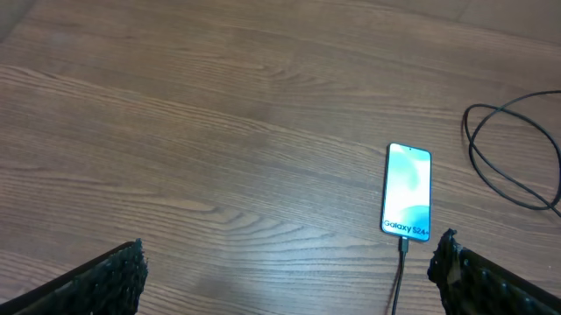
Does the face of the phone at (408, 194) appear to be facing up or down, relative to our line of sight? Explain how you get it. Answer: Normal (right, down, forward): [0.06, -0.39, -0.92]
Result: Up
